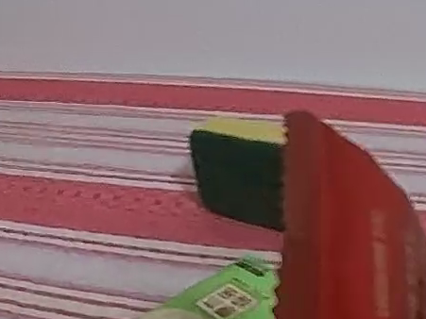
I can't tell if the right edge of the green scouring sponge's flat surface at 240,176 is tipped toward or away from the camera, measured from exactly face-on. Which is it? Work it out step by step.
Normal (right, down, forward): (-0.50, 0.45, -0.74)
Result: Toward.
